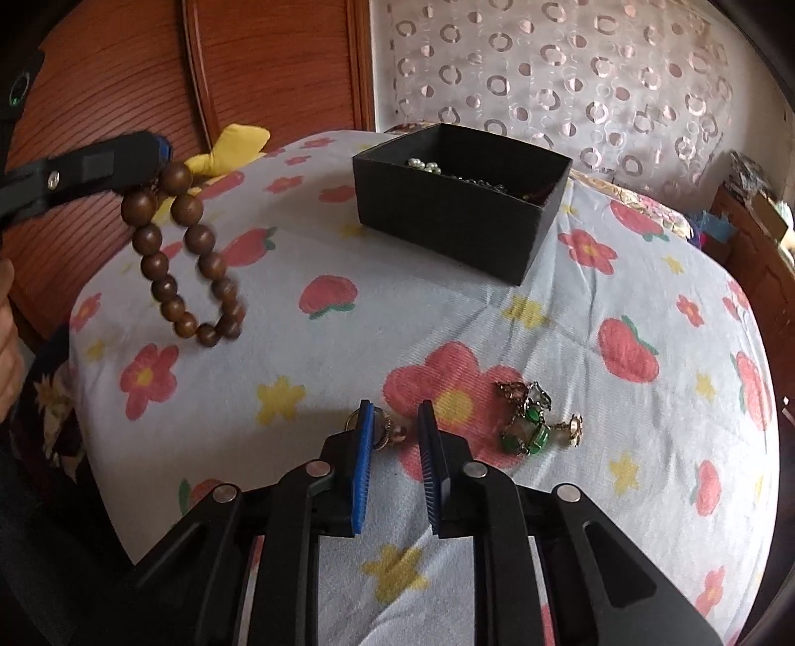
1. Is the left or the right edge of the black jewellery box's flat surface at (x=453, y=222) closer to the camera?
right
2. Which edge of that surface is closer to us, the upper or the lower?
upper
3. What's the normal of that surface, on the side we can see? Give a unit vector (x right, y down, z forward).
(-0.57, 0.64, -0.51)
